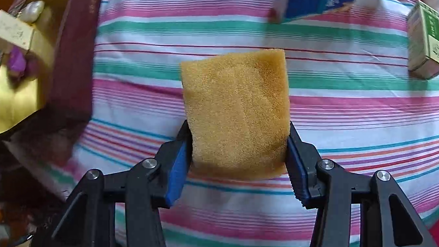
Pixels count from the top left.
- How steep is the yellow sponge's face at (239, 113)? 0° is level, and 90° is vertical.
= 15 deg
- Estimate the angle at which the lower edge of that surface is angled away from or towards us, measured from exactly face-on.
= Away by 5 deg
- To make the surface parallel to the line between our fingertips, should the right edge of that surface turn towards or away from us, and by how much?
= Turn it towards us by 1 deg
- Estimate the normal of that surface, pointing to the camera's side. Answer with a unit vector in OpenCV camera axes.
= x=-0.07, y=0.13, z=-0.99
